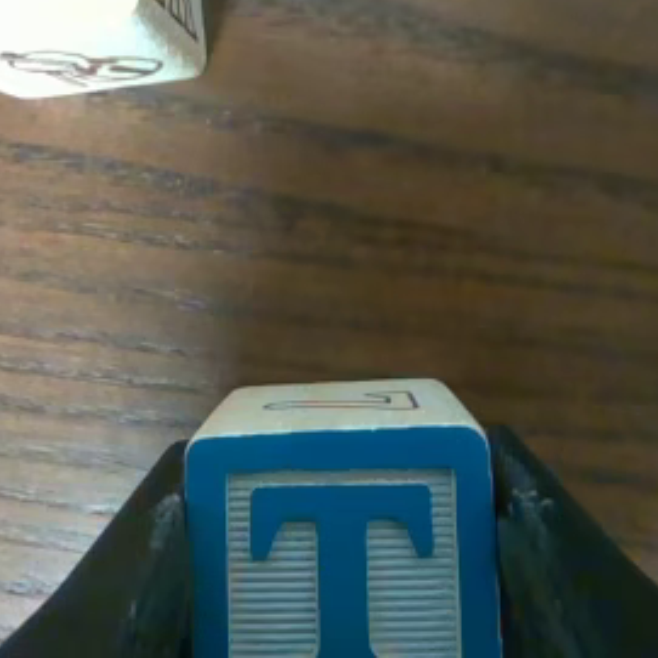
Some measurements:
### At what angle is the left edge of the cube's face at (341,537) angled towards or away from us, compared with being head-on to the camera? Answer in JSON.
{"direction": "away", "degrees": 1}

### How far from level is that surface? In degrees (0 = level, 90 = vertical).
3 degrees

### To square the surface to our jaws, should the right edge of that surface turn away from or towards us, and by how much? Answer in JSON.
{"turn": "away", "degrees": 2}

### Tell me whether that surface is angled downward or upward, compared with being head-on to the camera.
down

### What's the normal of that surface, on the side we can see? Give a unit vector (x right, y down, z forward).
x=-0.03, y=0.07, z=-1.00

